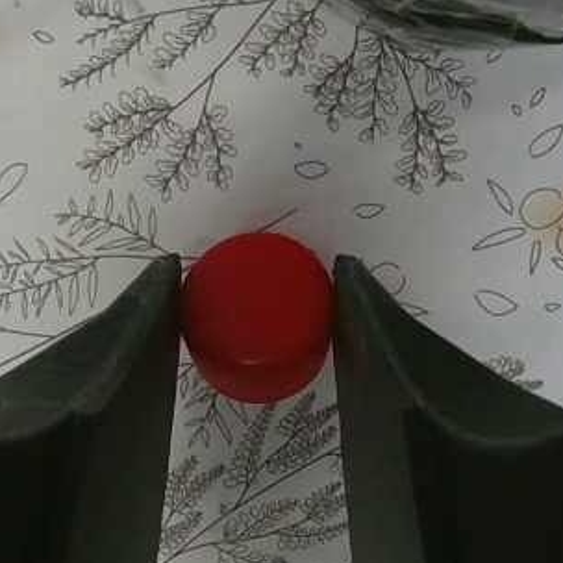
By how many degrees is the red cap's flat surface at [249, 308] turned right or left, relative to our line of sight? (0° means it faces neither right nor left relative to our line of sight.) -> left by 3°
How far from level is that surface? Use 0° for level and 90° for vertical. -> 32°
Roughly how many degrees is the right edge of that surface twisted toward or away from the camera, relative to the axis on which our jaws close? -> toward by 2°
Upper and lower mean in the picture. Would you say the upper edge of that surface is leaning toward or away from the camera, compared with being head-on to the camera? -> away
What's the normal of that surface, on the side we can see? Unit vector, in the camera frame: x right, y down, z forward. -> x=-0.02, y=-0.32, z=-0.95
